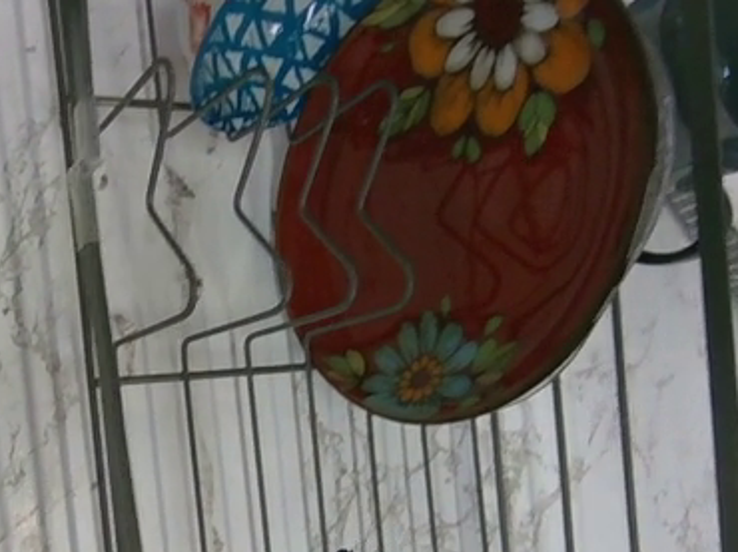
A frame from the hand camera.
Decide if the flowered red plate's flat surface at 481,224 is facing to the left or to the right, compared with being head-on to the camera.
To the left
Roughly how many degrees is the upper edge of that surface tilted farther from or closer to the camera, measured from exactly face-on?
3° farther from the camera
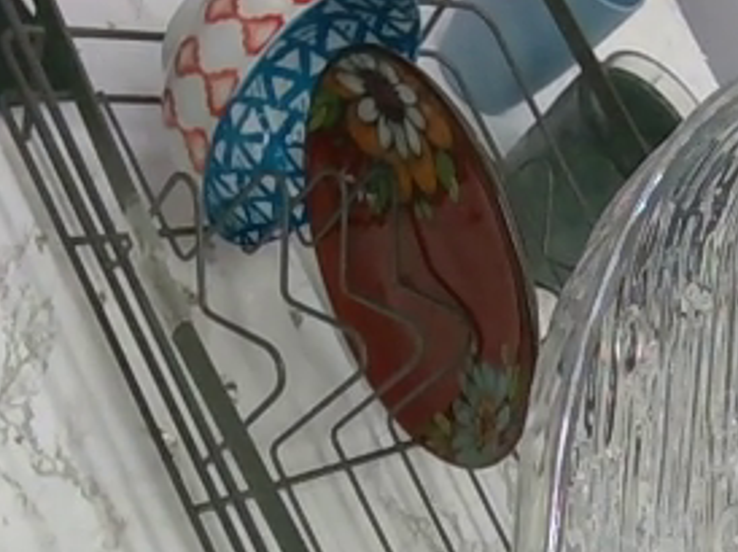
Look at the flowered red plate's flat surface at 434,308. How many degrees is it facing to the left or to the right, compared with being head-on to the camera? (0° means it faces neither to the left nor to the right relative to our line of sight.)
47° to the left
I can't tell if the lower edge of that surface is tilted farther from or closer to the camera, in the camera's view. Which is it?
Farther from the camera
